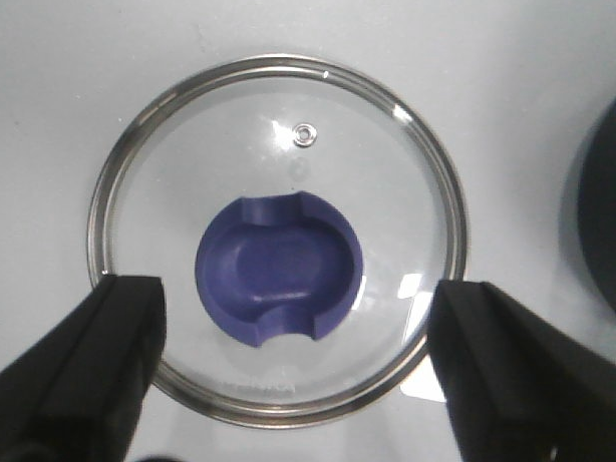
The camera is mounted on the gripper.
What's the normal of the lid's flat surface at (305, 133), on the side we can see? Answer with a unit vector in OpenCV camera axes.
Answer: x=0.05, y=0.16, z=-0.99
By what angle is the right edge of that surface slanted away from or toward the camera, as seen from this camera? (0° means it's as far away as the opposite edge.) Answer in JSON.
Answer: {"direction": "away", "degrees": 2}
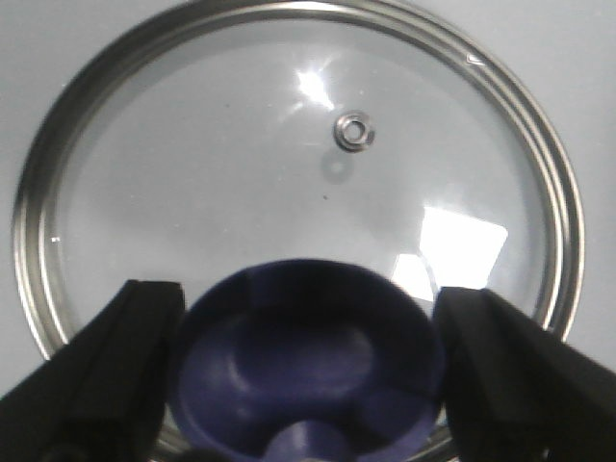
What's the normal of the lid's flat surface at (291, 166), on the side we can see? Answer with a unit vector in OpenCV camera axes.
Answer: x=0.01, y=0.35, z=-0.94
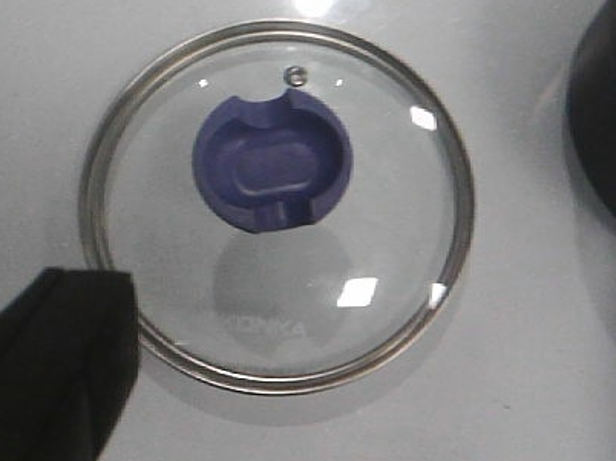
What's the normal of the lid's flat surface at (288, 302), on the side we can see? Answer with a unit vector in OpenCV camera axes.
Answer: x=-0.03, y=-0.22, z=-0.97
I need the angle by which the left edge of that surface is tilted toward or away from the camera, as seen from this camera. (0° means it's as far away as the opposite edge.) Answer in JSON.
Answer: {"direction": "away", "degrees": 3}
